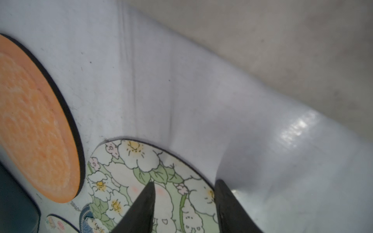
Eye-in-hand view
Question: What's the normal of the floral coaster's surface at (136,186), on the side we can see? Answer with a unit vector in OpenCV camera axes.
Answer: x=-0.35, y=0.31, z=-0.89

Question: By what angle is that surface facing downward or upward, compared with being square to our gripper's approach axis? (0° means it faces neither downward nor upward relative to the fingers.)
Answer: 8 deg up

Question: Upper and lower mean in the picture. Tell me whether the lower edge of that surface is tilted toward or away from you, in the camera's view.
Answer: away

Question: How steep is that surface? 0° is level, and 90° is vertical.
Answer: 2 deg

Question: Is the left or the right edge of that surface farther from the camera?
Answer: left

